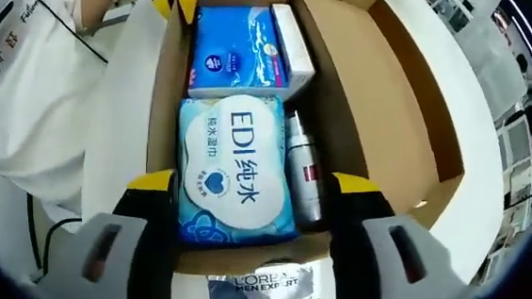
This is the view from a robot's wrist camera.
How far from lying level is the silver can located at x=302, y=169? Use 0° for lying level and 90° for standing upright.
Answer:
1 deg.
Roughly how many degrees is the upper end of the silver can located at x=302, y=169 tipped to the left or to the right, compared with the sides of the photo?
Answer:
To the left by 8 deg.
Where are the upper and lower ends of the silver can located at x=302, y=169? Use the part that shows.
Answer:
x=293, y=112 and x=309, y=226
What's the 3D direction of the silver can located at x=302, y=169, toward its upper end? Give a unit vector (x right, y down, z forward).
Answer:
x=-0.11, y=-0.97, z=0.23
